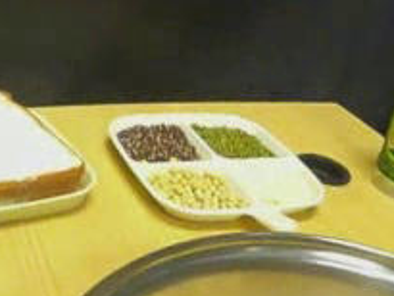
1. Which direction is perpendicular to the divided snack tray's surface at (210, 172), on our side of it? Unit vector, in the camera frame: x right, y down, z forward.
(0.17, -0.87, -0.47)
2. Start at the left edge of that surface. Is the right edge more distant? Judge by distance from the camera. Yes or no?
Yes
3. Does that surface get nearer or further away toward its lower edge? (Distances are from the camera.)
Nearer
